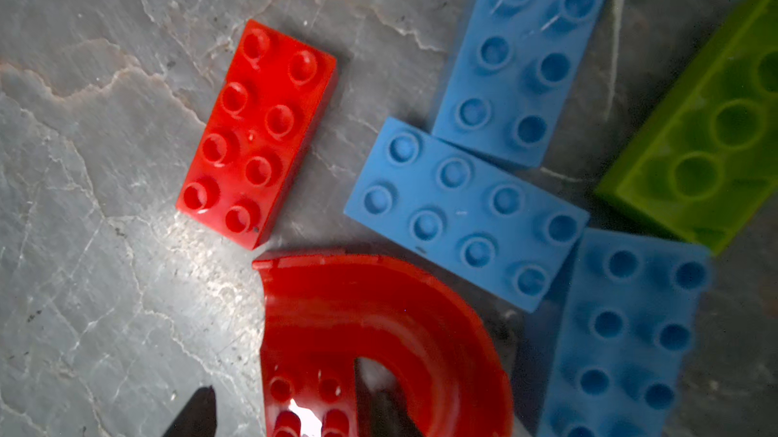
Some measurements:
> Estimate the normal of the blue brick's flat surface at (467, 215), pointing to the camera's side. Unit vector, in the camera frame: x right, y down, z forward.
(0.13, 0.08, -0.99)
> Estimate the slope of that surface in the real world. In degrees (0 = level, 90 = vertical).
1°.
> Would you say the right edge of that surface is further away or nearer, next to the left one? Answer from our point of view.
Further away.
